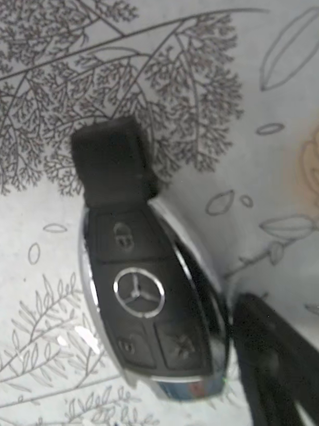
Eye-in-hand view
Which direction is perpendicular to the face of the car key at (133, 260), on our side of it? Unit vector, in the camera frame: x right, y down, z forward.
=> (-0.10, 0.35, -0.93)
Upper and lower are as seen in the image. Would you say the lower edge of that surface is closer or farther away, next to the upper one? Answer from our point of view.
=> Farther away.
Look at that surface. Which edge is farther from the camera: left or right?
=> Left.
